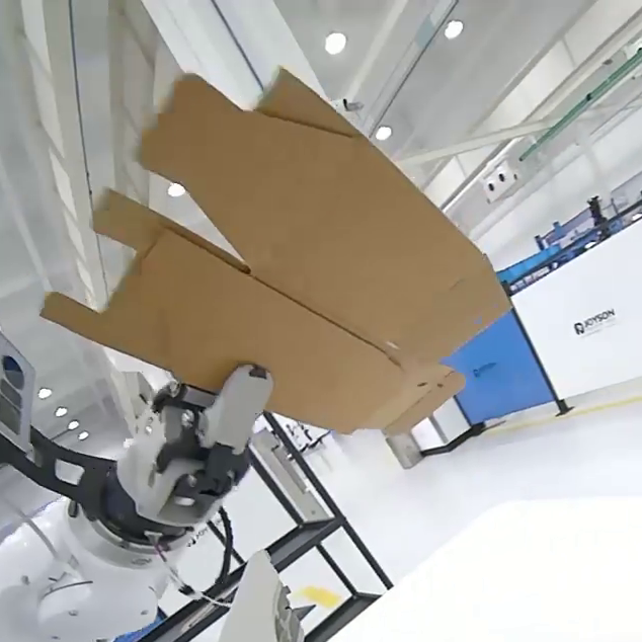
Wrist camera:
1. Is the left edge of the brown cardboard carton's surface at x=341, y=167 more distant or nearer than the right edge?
Nearer.
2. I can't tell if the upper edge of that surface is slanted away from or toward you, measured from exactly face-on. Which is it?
Toward.
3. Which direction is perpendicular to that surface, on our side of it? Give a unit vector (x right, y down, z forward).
x=0.15, y=0.60, z=-0.79
